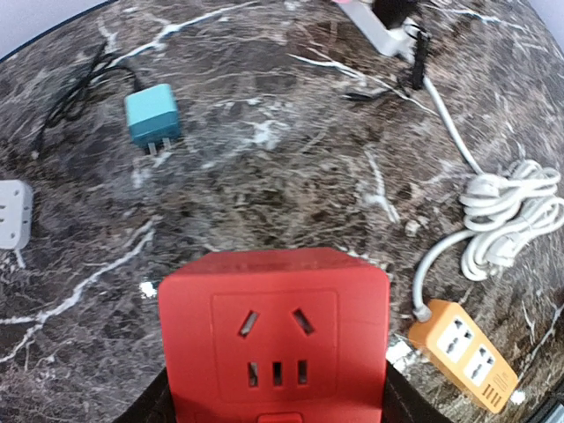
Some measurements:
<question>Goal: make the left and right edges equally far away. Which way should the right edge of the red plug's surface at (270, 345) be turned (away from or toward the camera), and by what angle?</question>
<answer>Turn it 2 degrees toward the camera.</answer>
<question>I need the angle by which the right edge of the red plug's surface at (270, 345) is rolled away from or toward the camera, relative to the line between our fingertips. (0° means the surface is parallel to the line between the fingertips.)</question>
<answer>3 degrees away from the camera.</answer>
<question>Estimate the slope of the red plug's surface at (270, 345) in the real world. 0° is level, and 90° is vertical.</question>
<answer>8 degrees.</answer>
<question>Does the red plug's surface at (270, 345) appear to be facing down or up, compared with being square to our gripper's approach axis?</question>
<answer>Up.</answer>
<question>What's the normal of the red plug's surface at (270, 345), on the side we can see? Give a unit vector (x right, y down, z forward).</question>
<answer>[0.06, -0.05, -1.00]</answer>
